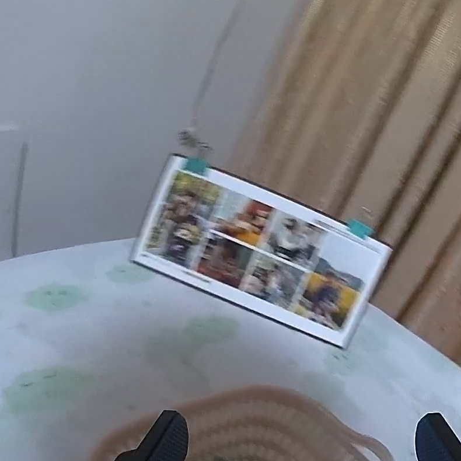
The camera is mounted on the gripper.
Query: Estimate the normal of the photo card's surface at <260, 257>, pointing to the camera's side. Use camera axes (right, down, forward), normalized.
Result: x=-0.12, y=-0.02, z=-0.99
